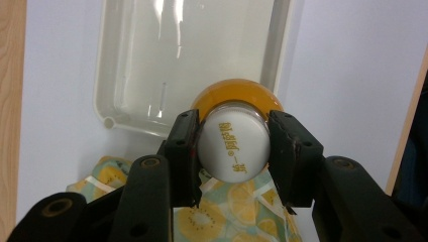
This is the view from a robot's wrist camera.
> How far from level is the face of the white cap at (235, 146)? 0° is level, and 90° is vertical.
5 degrees.
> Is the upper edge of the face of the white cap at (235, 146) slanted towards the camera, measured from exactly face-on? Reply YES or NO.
YES
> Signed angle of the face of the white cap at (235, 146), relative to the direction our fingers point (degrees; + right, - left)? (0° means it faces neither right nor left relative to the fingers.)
-3
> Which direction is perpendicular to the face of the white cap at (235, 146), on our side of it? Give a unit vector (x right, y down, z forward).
x=-0.06, y=0.19, z=-0.98
